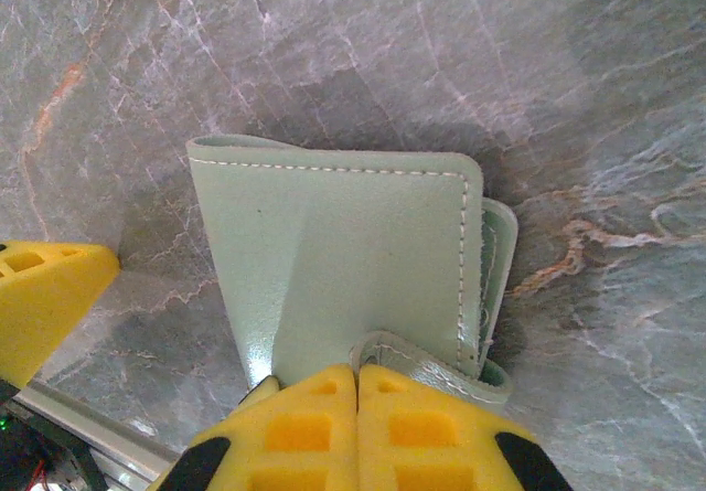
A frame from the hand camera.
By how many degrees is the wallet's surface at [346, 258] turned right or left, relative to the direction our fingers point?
25° left

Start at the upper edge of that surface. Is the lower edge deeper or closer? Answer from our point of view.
deeper

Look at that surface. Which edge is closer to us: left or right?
the right edge

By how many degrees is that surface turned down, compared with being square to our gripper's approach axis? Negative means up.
3

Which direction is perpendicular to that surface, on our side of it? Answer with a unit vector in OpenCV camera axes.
[-0.43, 0.47, -0.77]

